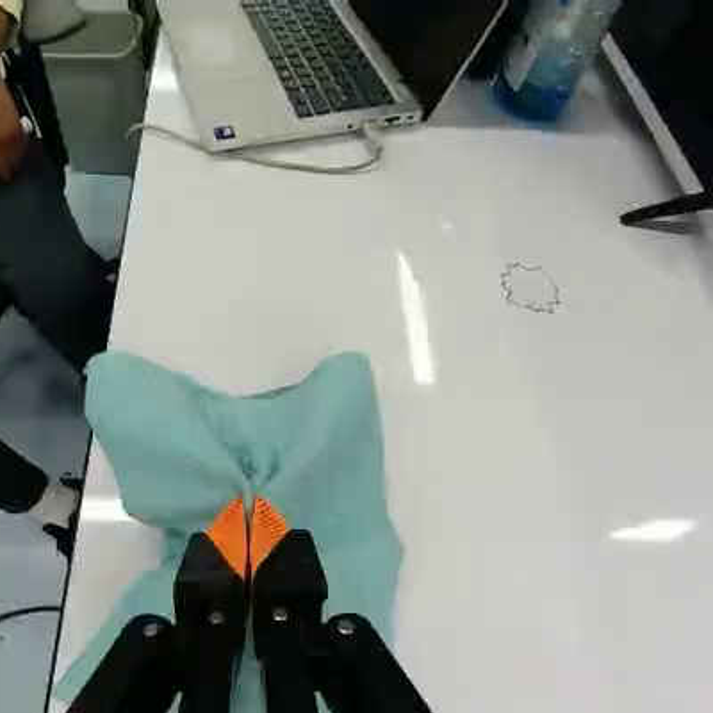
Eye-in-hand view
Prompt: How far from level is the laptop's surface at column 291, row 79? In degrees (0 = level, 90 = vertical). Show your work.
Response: Normal (right, down, forward): x=0.22, y=-0.55, z=-0.81
Up: x=0.24, y=-0.56, z=-0.80
Result: 1°

